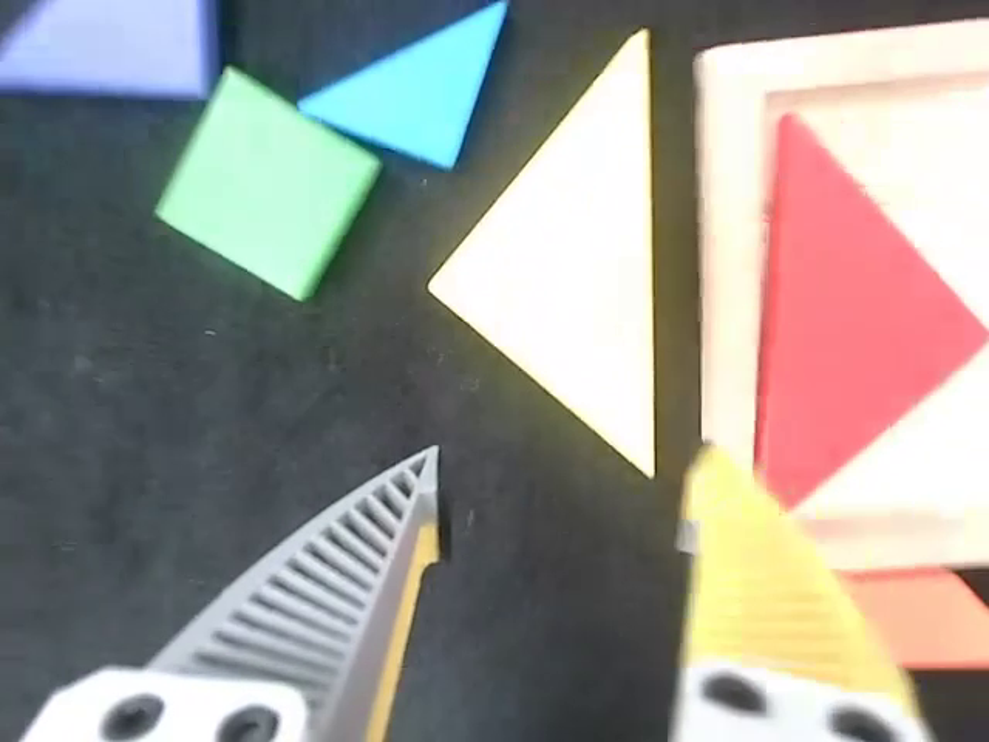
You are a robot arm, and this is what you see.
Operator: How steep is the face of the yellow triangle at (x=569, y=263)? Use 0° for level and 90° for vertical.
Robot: 1 deg
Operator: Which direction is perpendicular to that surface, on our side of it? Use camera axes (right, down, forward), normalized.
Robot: (-0.01, 0.28, -0.96)
